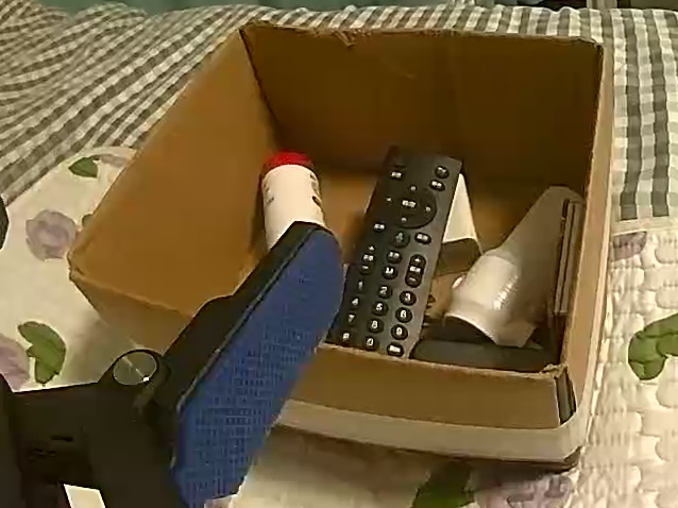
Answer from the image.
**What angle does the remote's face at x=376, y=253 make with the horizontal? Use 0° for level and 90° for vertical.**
20°

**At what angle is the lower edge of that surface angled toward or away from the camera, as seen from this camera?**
29° toward the camera

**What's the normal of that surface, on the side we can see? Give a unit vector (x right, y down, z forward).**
(-0.17, -0.48, -0.86)

